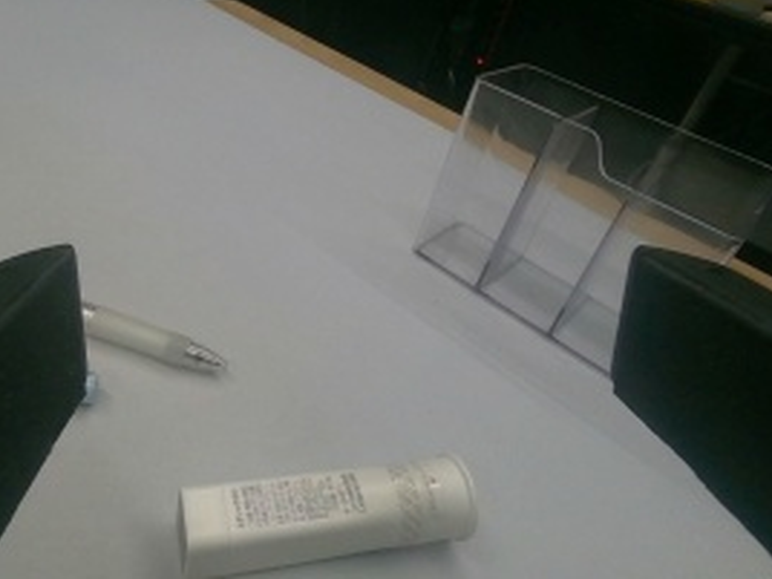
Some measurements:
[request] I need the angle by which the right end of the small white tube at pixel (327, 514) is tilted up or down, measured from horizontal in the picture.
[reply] 6 deg up
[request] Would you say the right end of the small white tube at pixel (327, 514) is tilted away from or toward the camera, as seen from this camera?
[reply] Away
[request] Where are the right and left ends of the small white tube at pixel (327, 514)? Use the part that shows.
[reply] (477, 499) and (179, 529)
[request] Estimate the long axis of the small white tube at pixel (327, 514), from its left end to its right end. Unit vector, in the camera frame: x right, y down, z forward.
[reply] x=0.90, y=0.00, z=0.43
